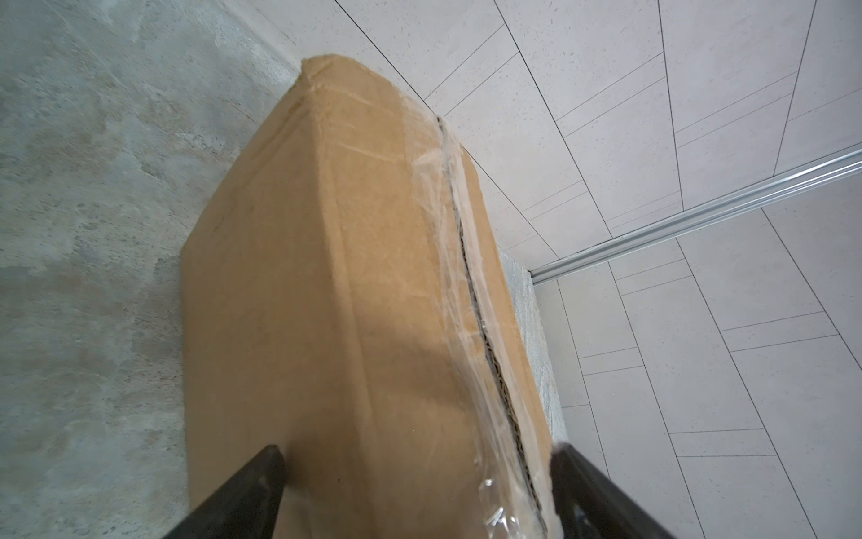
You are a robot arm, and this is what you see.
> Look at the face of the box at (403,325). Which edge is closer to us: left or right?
left
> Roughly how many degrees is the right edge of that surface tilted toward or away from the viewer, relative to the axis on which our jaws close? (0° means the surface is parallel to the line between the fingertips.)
away by 36 degrees
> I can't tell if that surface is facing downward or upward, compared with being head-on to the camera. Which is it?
up
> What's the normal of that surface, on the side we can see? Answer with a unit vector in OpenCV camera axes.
(0.63, -0.36, -0.69)
